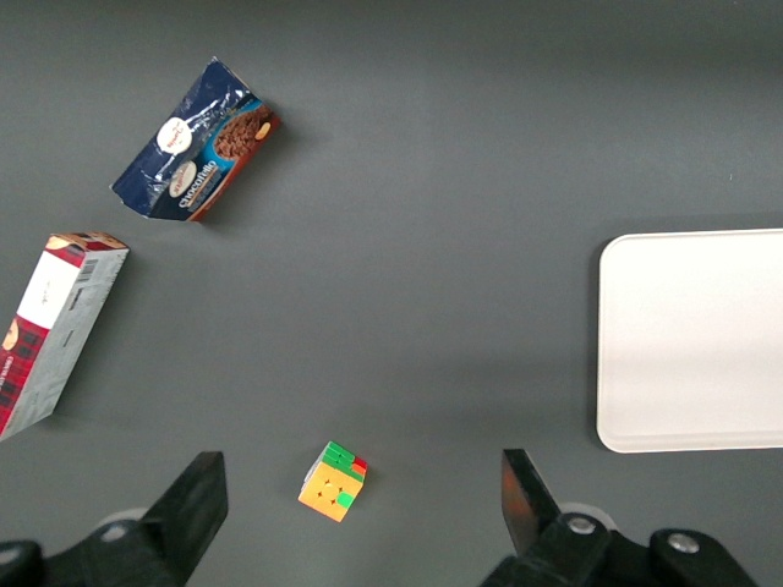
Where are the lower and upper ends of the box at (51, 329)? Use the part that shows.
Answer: (8, 440) and (89, 228)
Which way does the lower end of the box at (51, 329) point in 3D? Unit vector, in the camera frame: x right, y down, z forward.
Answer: x=-0.45, y=0.87, z=0.17
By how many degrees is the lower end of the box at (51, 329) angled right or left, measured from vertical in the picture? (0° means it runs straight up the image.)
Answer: Left by 21°
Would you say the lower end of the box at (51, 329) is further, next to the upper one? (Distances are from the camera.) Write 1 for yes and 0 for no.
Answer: 1
